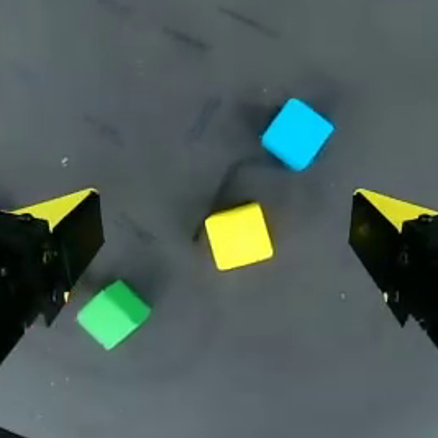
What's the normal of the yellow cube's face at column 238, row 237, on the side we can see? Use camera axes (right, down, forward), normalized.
[-0.09, 0.10, -0.99]
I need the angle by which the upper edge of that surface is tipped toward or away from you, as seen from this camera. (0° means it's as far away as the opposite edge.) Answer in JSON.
{"direction": "toward", "degrees": 9}
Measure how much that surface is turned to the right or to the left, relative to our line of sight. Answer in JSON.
{"direction": "left", "degrees": 2}
